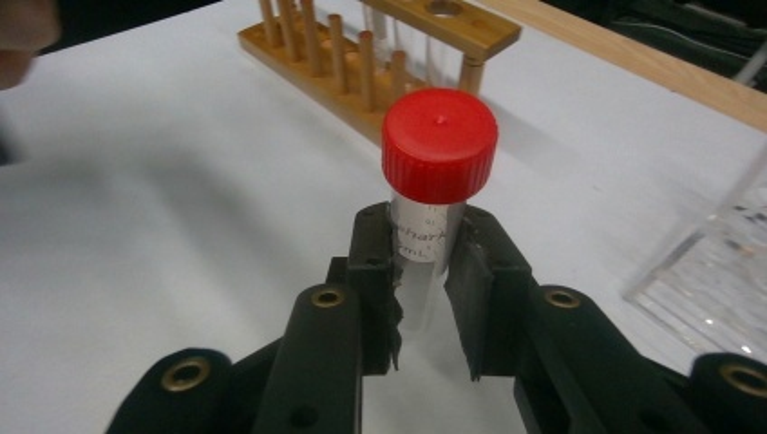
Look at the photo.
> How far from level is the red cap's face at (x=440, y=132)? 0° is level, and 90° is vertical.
7 degrees
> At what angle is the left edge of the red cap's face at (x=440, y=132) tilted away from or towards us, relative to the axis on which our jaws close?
3 degrees away
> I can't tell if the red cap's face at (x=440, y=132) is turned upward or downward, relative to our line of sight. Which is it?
up
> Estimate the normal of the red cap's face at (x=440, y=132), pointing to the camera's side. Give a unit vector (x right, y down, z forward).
[-0.04, -0.52, -0.85]
